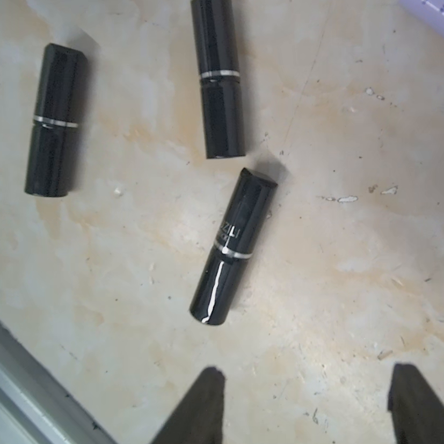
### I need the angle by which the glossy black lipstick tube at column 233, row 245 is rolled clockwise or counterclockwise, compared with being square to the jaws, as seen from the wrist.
23 degrees clockwise

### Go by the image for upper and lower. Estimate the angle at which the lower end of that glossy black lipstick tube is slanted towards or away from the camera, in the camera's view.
20 degrees away from the camera

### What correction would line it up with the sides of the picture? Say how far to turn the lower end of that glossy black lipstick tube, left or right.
turn it 20 degrees right

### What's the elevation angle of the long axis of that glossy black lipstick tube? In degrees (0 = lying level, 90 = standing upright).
1 degree

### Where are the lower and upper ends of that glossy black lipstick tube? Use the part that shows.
column 204, row 323 and column 259, row 174

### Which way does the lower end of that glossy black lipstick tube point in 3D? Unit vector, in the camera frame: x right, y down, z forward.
x=-0.33, y=0.89, z=0.30

